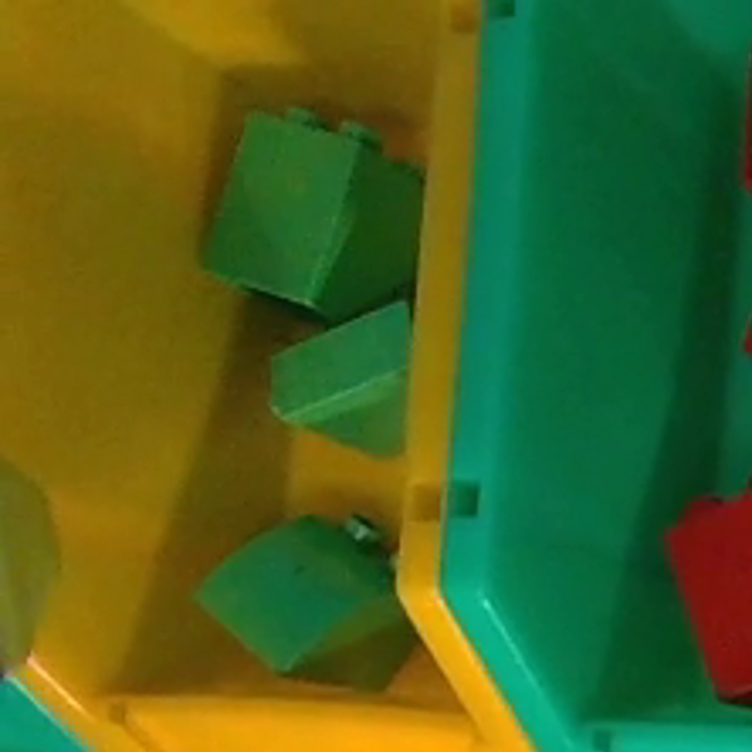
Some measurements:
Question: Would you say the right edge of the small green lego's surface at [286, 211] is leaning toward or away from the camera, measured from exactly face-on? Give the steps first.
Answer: Normal (right, down, forward): (-0.61, -0.29, -0.74)
Result: Toward

